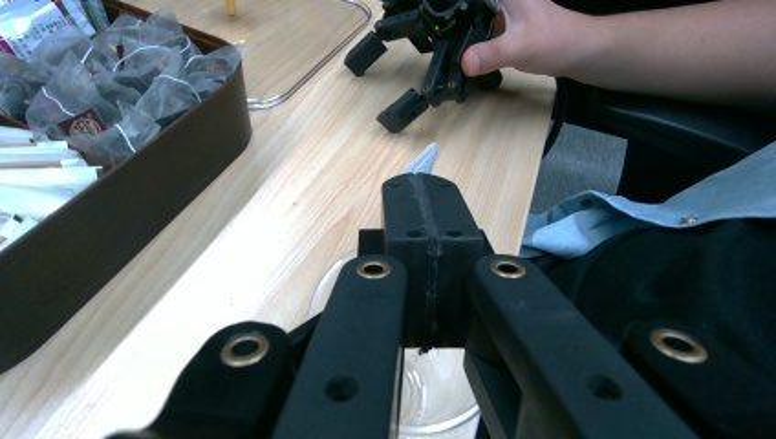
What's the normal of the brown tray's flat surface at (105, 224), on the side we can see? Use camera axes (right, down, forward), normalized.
x=0.91, y=0.40, z=-0.15
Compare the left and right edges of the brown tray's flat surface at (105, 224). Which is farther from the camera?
Right.
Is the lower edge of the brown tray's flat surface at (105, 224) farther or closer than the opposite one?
Farther.
